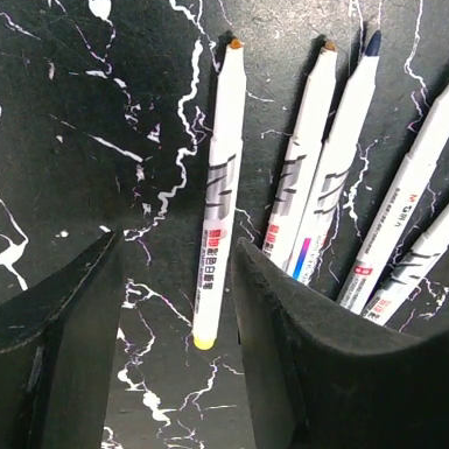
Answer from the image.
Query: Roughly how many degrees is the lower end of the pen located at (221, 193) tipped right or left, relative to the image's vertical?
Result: 6° left
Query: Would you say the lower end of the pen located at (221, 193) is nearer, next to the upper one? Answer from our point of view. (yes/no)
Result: No
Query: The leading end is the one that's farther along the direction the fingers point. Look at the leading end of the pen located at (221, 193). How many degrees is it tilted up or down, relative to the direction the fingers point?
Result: 72° up
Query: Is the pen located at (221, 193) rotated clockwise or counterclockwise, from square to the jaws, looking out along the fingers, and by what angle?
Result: 3° clockwise
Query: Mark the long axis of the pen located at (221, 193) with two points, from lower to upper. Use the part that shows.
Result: (204, 349) and (236, 39)
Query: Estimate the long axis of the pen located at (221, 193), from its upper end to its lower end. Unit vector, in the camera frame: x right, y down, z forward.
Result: x=-0.09, y=0.80, z=0.60
